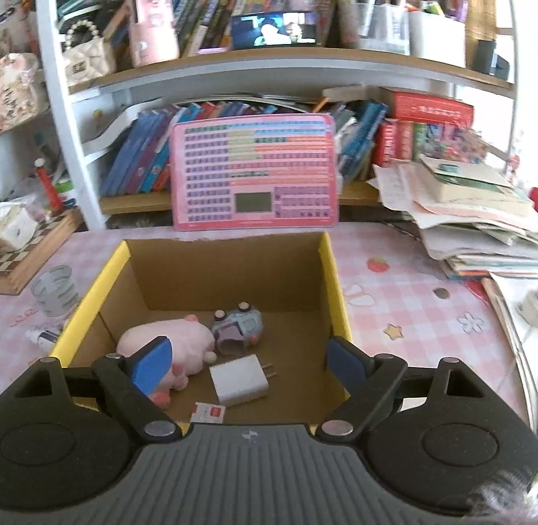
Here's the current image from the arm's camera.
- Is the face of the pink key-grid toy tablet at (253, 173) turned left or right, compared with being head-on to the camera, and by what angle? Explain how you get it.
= Normal (right, down, forward): [-0.04, 0.21, -0.98]
Result: Left by 5 deg.
